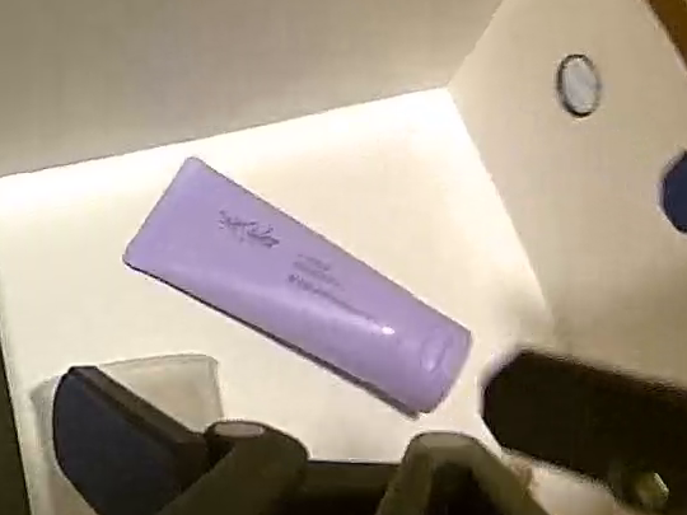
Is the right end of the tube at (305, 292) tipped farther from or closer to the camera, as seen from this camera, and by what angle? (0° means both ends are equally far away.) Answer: 6° closer to the camera
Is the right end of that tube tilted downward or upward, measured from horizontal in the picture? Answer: Downward
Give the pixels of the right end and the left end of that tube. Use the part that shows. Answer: (452, 386) and (153, 200)
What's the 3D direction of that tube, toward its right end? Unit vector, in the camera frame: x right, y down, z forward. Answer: [0.86, 0.50, -0.08]
